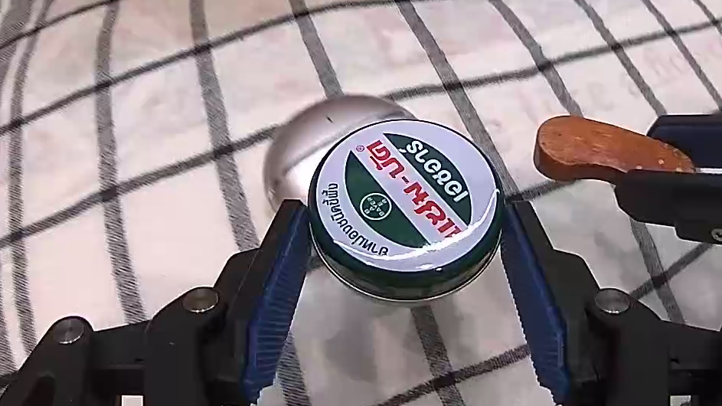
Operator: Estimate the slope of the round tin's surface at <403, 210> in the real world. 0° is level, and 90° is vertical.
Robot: 9°.
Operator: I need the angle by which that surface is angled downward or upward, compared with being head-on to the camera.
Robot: 27° up.
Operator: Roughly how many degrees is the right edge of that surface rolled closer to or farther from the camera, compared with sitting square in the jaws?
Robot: 1° farther.
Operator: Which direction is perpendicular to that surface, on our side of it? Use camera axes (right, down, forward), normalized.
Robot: x=-0.05, y=-0.47, z=-0.88
